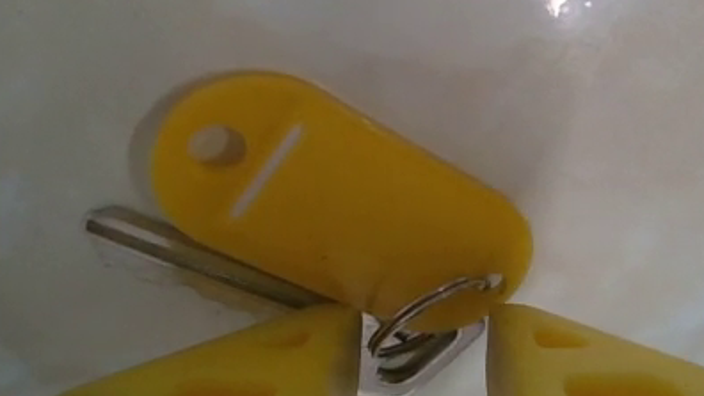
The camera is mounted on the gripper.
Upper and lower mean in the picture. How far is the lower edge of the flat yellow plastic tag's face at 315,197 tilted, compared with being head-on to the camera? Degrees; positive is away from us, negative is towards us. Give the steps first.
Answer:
Normal (right, down, forward): x=0.06, y=0.64, z=-0.77
Result: 39
